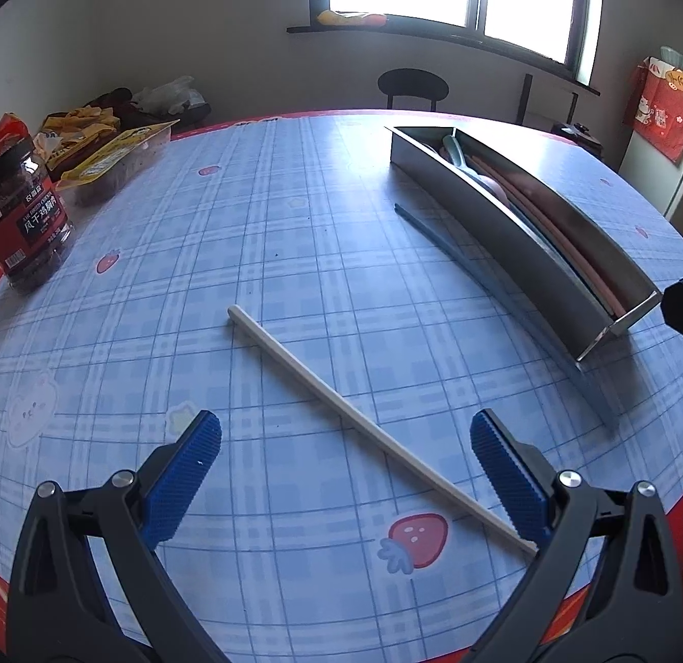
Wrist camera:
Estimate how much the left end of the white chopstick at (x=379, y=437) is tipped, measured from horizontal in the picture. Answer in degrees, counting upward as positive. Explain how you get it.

Ends: left (x=229, y=306); right (x=537, y=550)
Result: 38

